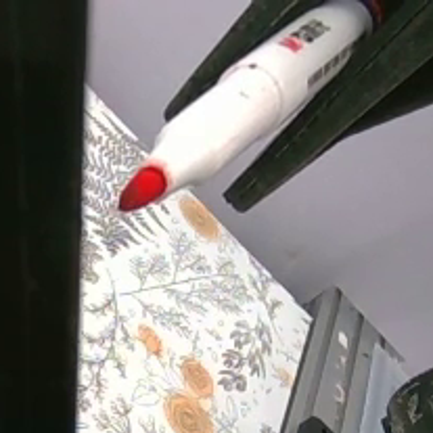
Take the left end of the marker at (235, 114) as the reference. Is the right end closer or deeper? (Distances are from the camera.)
Deeper
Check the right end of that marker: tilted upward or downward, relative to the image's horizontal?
Up
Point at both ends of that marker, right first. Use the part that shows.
(370, 12) and (117, 204)
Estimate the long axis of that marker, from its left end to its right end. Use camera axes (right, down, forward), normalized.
[0.42, -0.36, 0.83]
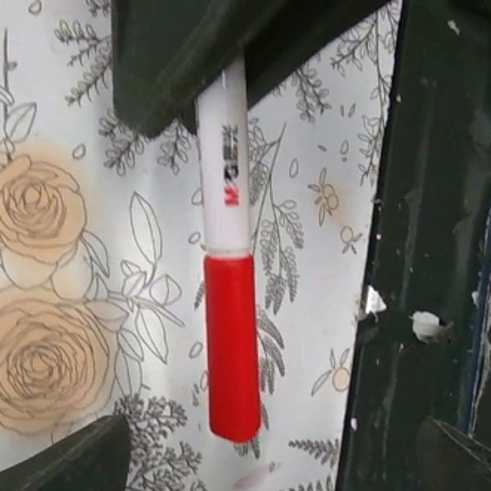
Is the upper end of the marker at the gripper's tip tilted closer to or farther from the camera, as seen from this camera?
Closer
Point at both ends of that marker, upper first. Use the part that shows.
(224, 59) and (234, 441)
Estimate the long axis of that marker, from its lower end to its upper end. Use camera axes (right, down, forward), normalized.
[-0.01, -0.99, -0.12]
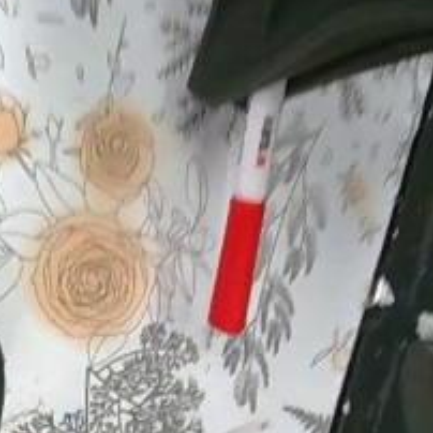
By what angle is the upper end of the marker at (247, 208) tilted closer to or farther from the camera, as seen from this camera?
Closer by 8°
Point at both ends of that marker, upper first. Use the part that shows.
(269, 79) and (225, 334)
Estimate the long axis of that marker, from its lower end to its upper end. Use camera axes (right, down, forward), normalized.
[0.16, -0.98, -0.15]
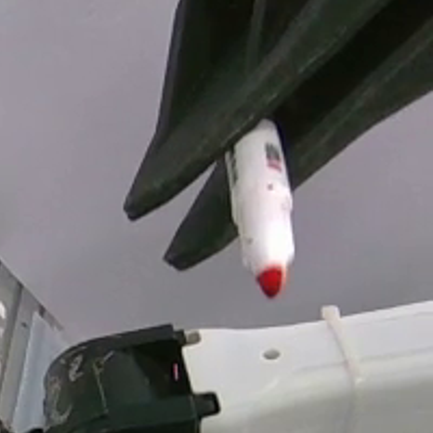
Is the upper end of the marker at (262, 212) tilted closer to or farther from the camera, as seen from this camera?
Farther
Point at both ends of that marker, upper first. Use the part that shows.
(250, 124) and (273, 297)
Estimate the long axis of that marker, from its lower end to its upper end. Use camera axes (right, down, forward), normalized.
[-0.05, -0.44, 0.90]
